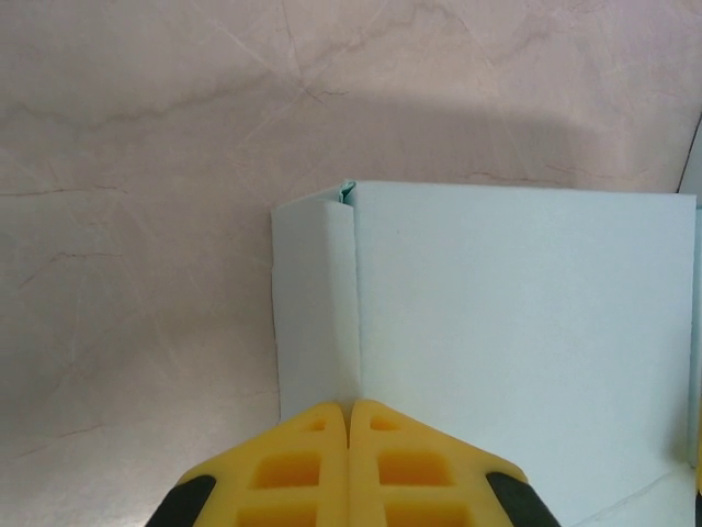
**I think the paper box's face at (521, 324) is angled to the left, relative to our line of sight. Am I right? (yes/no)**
No.

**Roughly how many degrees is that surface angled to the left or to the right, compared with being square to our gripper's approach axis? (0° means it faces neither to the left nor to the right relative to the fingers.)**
Right by 27 degrees.

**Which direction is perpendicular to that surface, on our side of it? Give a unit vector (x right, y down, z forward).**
[0.43, 0.04, -0.90]

